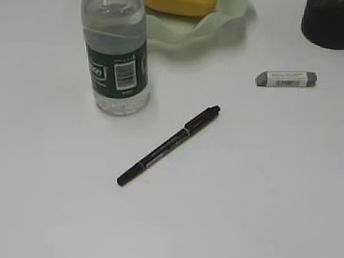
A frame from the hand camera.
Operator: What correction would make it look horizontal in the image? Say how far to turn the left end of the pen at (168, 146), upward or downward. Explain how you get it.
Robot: Ends: left (118, 184); right (219, 107)
Result: Turn it 37° upward
